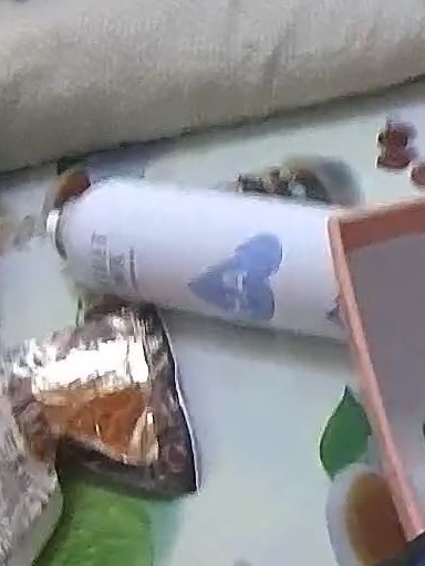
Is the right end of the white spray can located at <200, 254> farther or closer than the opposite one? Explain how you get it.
Ends: right <357, 282>; left <45, 228>
Axis, left to right (right, down, forward): x=0.87, y=0.16, z=-0.47
Result: closer
